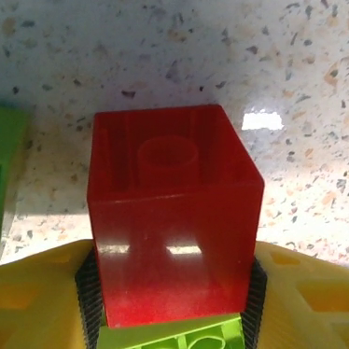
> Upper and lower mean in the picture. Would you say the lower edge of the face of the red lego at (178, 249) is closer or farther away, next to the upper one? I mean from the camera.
farther away
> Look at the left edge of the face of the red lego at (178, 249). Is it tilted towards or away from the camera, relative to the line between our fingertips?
towards the camera
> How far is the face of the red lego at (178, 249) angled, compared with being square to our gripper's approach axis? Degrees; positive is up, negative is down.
0
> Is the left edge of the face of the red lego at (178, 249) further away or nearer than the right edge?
nearer
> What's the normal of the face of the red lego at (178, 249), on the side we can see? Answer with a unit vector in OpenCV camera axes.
(0.16, 0.57, -0.81)
